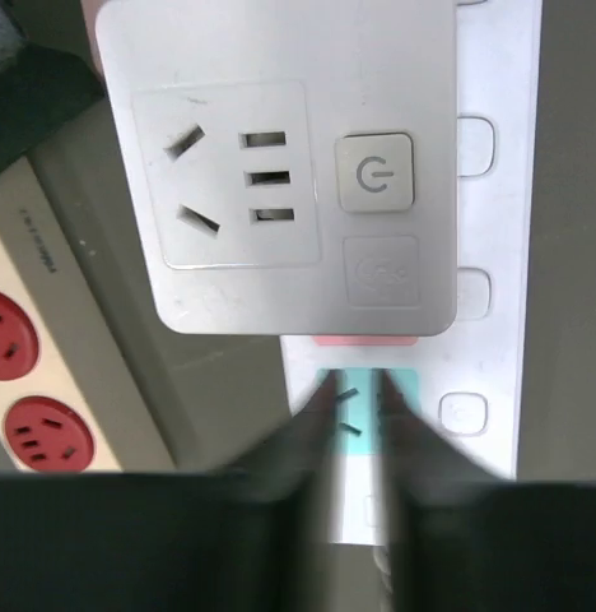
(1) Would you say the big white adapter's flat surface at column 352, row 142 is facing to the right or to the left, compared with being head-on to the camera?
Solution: Left.
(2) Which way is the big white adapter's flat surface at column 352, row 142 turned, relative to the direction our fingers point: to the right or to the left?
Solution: Left.
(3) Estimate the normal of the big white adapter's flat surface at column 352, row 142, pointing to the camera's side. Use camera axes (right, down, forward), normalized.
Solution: (-0.25, 0.35, -0.90)
